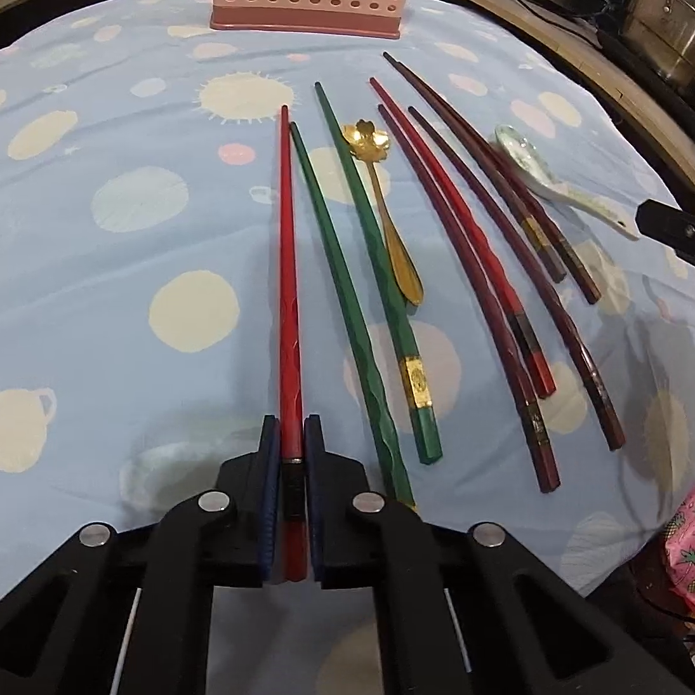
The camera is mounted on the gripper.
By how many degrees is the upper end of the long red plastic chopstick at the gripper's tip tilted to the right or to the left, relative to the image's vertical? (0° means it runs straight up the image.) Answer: To the left by 1°
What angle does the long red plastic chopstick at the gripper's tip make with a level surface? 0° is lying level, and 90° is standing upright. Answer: 5°
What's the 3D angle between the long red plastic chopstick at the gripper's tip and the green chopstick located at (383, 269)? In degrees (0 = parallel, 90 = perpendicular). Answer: 8°
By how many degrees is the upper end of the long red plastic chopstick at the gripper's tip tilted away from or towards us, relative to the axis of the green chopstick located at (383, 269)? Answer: Away from us by 5°
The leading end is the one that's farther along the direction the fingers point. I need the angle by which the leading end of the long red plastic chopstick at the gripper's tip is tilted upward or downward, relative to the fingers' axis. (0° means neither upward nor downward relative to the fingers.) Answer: Upward by 44°
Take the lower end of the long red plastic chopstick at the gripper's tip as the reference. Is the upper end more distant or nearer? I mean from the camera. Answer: More distant
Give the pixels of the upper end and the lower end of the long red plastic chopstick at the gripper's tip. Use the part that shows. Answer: (284, 105) and (295, 581)
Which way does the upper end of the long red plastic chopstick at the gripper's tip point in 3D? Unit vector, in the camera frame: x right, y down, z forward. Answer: x=-0.09, y=-0.89, z=0.45
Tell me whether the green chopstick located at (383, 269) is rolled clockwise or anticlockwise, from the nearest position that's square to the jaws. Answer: Anticlockwise
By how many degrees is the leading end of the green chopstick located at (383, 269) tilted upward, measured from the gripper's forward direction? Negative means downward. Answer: 48
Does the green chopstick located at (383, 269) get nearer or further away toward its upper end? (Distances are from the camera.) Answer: Further away
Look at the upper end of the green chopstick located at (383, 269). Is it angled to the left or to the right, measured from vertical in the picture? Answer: To the left
